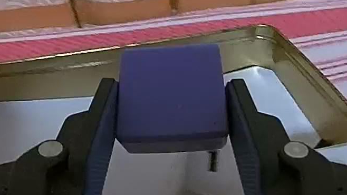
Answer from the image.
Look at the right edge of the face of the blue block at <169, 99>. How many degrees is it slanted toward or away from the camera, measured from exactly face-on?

Toward by 5°

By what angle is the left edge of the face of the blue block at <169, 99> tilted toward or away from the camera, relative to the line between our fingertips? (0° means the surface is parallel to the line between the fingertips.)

Away by 5°

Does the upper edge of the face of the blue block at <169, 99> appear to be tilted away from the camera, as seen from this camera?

Yes

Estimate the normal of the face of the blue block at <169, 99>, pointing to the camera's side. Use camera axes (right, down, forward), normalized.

x=-0.07, y=-0.42, z=-0.90

